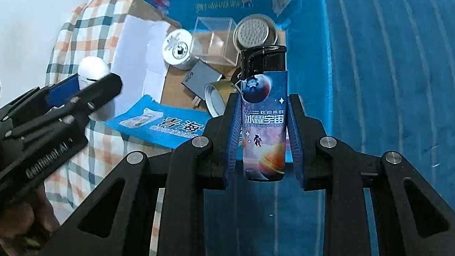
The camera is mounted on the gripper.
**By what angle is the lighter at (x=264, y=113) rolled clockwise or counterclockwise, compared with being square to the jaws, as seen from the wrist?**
Counterclockwise by 1 degree.

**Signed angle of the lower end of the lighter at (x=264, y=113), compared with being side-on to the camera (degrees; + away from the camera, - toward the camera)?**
17

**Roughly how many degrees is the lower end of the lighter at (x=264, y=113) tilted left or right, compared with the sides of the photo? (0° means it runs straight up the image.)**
0 degrees.

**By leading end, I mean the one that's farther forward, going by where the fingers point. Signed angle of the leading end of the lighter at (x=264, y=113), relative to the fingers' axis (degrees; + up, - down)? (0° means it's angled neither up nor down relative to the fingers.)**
72

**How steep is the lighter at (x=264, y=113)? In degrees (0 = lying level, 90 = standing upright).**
19 degrees.

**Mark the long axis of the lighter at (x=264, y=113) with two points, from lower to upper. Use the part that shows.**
(x=265, y=181) and (x=264, y=45)

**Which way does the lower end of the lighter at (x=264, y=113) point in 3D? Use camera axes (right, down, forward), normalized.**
[0.03, 0.95, 0.32]

